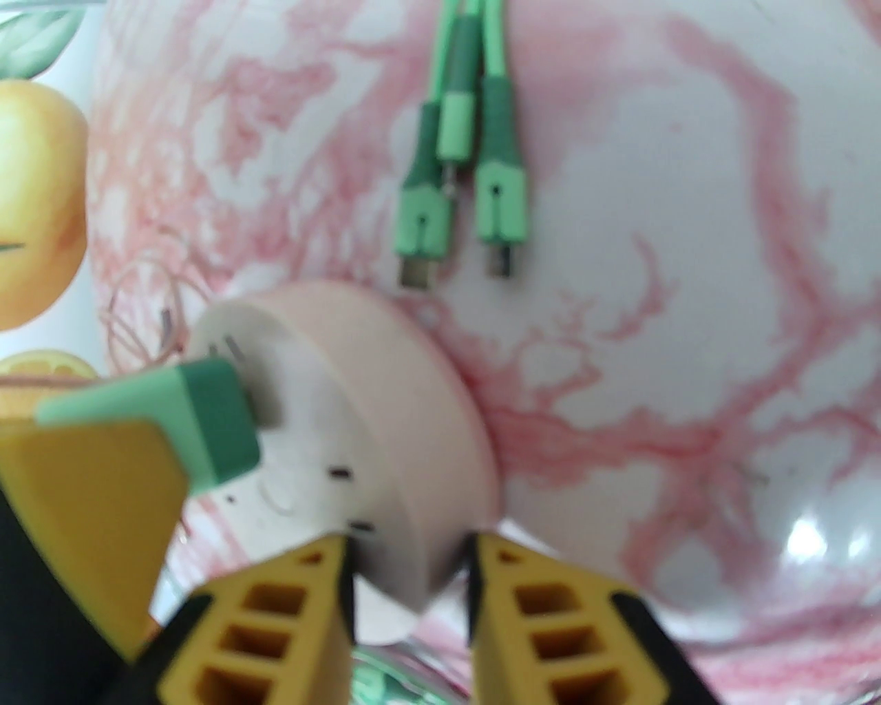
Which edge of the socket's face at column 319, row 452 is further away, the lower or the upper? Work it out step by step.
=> Normal (right, down, forward): (-0.54, 0.26, -0.80)
Result: the lower edge
